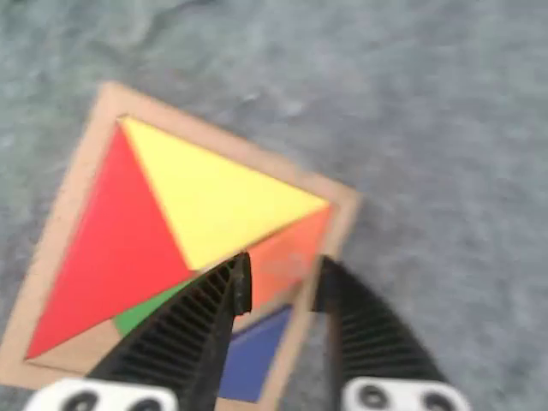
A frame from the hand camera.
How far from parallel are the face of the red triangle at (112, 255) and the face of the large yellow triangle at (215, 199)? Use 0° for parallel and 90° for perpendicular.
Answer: 2°.
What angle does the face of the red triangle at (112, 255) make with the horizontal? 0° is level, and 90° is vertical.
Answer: 2°.
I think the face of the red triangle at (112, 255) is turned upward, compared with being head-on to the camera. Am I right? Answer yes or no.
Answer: No.
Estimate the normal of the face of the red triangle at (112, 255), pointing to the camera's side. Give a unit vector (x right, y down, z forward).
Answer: (0.27, 0.15, -0.95)
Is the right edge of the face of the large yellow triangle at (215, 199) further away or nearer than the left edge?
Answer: Further away.
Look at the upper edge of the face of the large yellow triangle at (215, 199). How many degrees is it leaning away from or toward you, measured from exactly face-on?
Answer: 8° toward me.
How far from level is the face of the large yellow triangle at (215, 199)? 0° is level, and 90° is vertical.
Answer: 1°.
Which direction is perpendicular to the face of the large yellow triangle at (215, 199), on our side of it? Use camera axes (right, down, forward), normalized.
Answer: (0.31, 0.15, -0.94)
